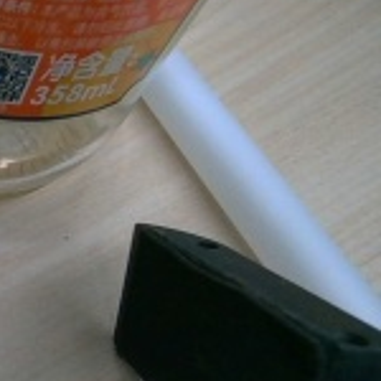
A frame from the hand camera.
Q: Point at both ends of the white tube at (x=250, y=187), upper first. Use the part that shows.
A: (x=154, y=66) and (x=366, y=330)
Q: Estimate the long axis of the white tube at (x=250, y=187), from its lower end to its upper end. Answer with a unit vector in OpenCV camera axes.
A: x=-0.53, y=-0.83, z=0.19
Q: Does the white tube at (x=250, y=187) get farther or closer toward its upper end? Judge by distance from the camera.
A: Farther.
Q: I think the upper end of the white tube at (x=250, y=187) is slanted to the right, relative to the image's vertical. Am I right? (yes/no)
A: No.
